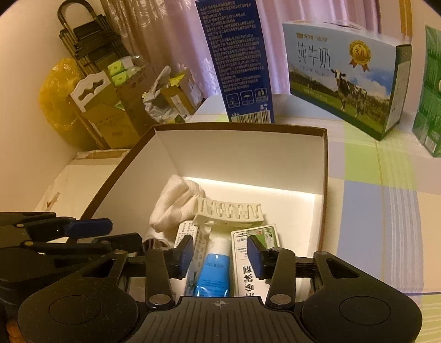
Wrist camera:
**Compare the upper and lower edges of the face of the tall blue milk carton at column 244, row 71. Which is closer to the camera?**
upper

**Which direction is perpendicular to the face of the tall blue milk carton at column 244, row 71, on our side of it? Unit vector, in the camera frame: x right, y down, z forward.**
[0.01, 0.70, -0.71]

